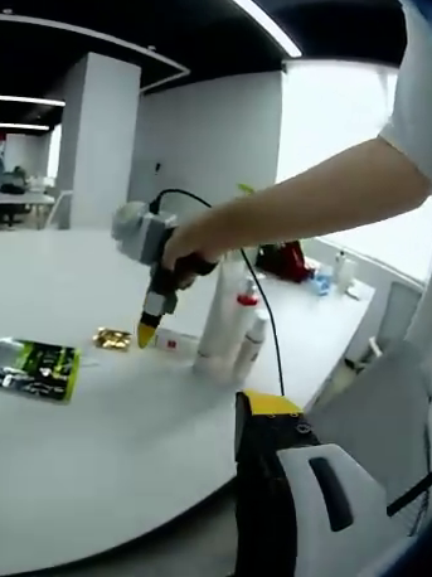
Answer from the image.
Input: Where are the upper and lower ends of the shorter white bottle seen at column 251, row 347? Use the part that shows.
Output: column 265, row 312 and column 234, row 382
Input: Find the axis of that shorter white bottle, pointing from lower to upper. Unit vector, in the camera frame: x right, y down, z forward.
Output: x=0.26, y=-0.91, z=-0.32
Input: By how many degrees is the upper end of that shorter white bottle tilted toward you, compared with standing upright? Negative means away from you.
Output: -1
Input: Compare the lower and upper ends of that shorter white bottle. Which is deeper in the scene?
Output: the lower end
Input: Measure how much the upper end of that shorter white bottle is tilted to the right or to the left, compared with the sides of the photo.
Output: 24 deg to the right
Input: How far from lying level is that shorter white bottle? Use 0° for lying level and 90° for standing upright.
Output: 89 deg
